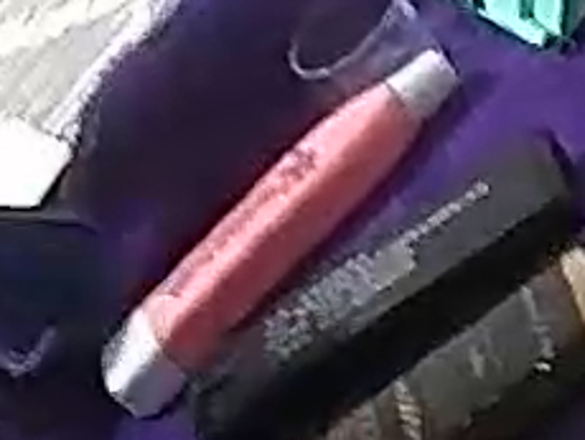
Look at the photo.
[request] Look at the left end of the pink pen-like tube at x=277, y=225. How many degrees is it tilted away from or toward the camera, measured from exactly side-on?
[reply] 3 deg away
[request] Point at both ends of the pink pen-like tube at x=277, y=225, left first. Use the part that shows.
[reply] x=114, y=396 and x=451, y=63
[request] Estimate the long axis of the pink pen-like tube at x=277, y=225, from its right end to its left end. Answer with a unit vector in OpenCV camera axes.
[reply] [-0.75, 0.66, 0.04]
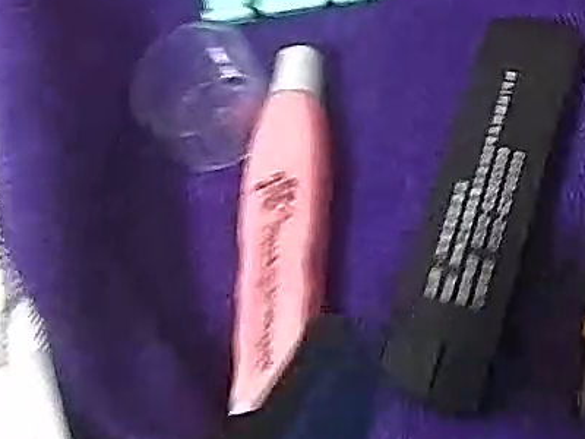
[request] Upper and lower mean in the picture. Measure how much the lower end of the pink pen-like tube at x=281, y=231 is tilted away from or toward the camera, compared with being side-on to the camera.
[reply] 19 deg toward
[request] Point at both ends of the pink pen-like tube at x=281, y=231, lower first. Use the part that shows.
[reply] x=264, y=417 and x=308, y=47
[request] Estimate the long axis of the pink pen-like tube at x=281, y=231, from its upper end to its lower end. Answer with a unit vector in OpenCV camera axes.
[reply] [-0.12, 0.94, -0.33]
